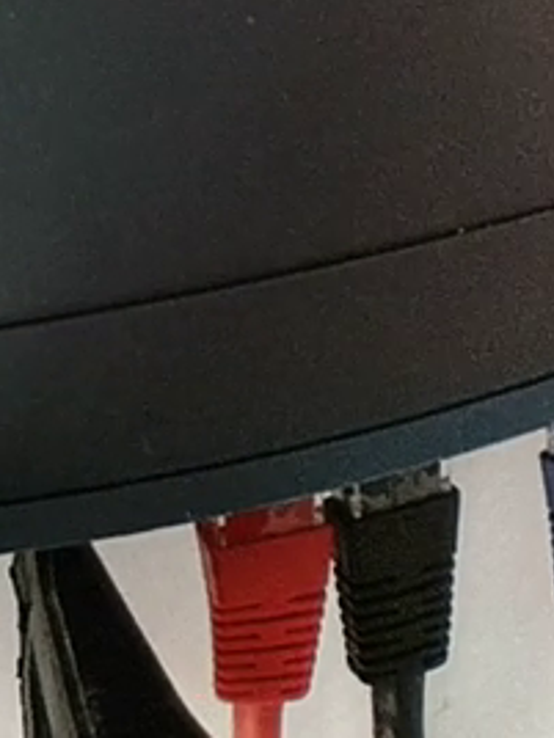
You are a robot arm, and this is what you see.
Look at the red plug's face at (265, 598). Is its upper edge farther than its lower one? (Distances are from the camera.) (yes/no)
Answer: no
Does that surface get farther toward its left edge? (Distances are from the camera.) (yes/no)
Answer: no
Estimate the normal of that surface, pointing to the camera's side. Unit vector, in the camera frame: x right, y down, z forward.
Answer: x=0.23, y=0.31, z=-0.92
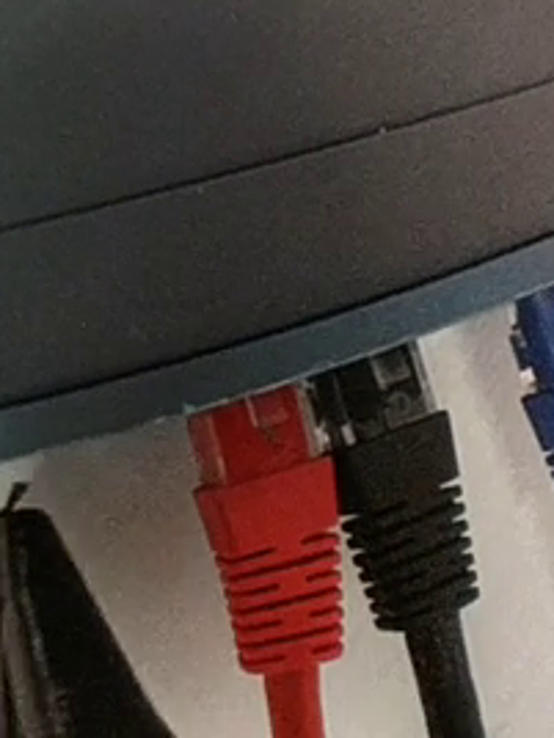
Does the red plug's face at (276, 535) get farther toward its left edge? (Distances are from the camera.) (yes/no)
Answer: no
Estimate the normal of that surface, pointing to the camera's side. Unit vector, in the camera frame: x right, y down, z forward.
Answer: x=0.23, y=0.00, z=-0.97
